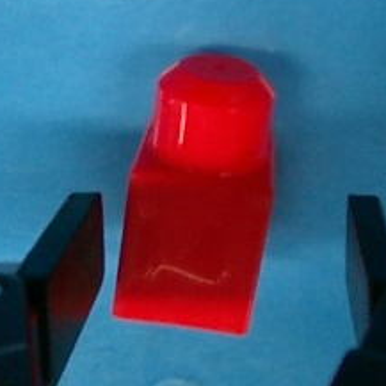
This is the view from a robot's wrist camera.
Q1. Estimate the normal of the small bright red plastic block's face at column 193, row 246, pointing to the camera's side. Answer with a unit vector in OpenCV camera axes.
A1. x=-0.08, y=0.37, z=-0.92

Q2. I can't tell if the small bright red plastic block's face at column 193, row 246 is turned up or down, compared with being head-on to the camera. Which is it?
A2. down

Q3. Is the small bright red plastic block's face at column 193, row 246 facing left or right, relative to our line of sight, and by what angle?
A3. left by 5°

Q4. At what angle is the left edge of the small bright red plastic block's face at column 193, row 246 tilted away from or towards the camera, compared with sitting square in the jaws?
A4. towards the camera by 1°

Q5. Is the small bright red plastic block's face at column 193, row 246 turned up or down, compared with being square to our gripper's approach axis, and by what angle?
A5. down by 1°

